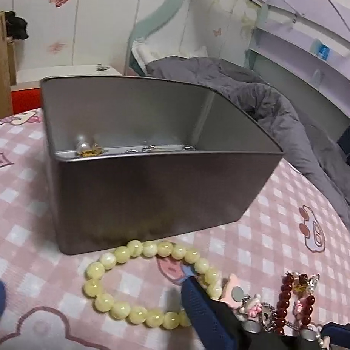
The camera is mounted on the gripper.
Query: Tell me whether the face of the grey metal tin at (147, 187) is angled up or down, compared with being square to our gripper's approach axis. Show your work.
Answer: Normal (right, down, forward): x=0.44, y=0.67, z=-0.60
Fingers: x=-0.34, y=-0.10, z=0.93
Result: down
